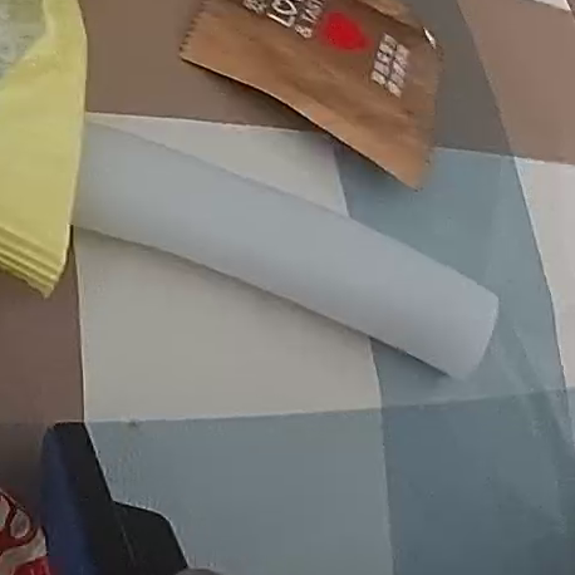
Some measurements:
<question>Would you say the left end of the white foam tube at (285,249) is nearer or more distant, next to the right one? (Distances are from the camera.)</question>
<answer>nearer</answer>
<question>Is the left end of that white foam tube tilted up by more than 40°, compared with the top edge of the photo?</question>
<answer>nope</answer>
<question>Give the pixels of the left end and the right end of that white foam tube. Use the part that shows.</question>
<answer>(74,163) and (490,342)</answer>
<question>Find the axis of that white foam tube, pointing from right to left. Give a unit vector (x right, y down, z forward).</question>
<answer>[-0.87, -0.36, -0.34]</answer>
